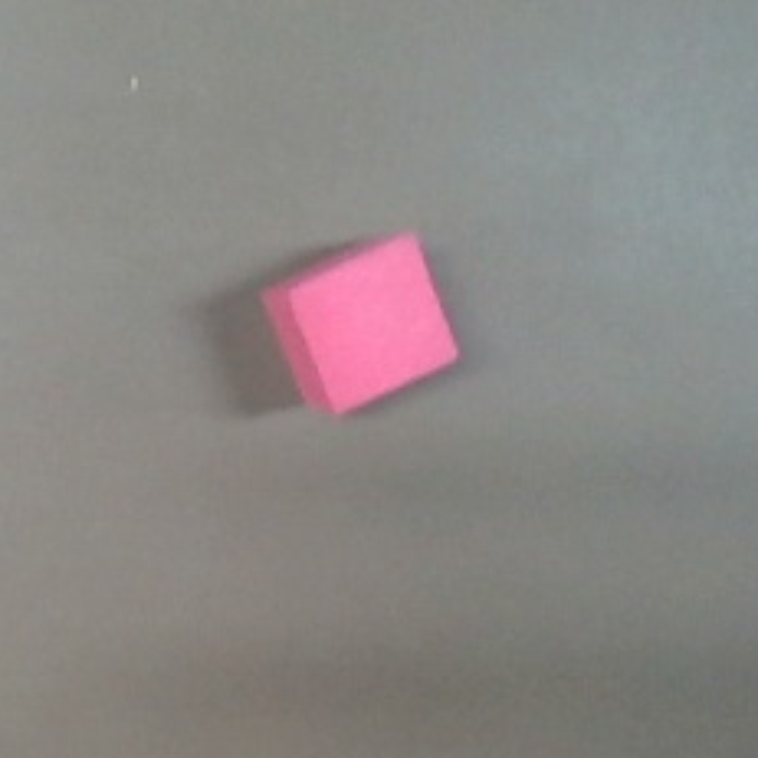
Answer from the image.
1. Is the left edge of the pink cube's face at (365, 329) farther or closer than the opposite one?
Closer.
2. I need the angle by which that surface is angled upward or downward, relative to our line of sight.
Downward by 2 degrees.
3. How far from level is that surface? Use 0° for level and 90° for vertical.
2 degrees.
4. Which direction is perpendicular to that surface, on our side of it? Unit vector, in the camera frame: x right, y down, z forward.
(0.22, 0.07, -0.97)
